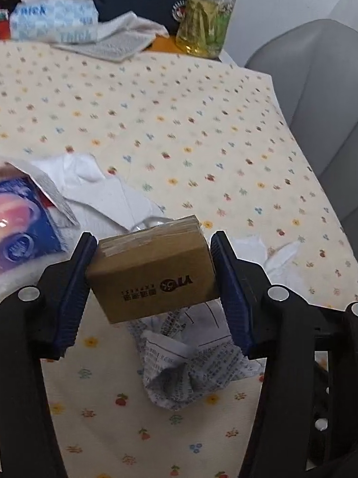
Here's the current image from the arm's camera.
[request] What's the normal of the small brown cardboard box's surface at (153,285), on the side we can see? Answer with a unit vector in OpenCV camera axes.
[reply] [0.10, 0.46, -0.88]
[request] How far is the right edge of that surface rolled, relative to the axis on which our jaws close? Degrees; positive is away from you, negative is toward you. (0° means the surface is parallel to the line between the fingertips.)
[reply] 0
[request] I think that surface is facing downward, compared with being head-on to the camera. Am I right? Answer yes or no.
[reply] yes
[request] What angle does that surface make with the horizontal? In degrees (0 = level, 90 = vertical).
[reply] 60°
